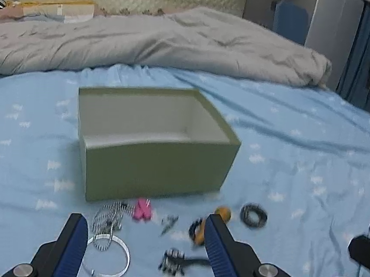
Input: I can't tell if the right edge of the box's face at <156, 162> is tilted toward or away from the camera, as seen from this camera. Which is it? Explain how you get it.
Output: Normal (right, down, forward): (0.36, 0.56, -0.75)
Result: Away from the camera
